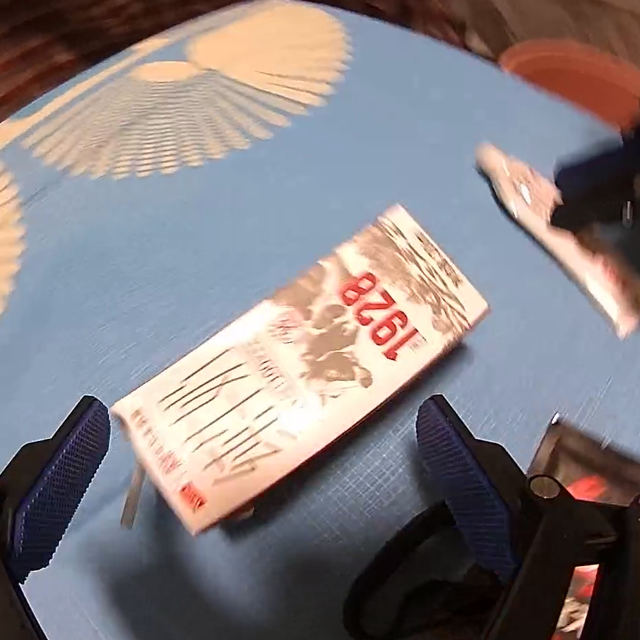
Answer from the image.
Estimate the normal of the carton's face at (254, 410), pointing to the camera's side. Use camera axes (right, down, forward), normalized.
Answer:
(0.06, -0.27, -0.96)
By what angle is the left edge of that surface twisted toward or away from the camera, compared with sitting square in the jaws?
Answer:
away by 5°
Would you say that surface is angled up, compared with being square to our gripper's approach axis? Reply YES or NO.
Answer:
YES
